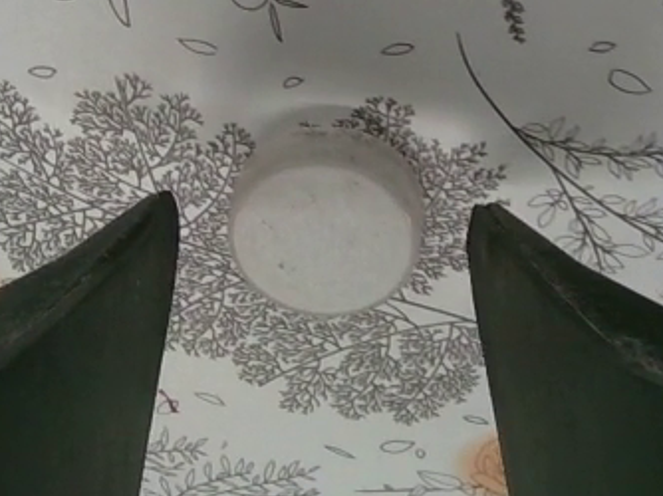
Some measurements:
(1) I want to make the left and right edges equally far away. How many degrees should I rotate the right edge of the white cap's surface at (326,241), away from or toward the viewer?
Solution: turn it 2° away from the viewer
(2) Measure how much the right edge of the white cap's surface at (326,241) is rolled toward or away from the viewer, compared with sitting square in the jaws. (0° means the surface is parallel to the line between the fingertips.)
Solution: 1° toward the viewer
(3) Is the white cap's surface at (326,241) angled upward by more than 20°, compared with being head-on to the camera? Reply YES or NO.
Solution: NO
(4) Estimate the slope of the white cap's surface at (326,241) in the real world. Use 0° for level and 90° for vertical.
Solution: 4°
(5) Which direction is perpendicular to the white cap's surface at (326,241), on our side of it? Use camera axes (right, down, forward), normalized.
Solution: [-0.02, 0.58, -0.82]
